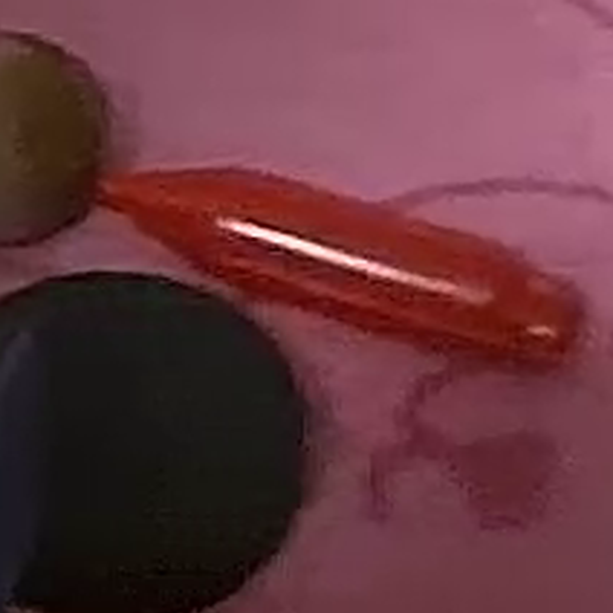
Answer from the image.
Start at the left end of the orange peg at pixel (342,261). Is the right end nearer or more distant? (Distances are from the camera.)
Nearer.
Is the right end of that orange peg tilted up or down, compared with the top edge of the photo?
Down.
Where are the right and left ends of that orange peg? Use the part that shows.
(582,331) and (104,187)
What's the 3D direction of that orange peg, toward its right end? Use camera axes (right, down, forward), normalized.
[0.93, 0.29, -0.23]
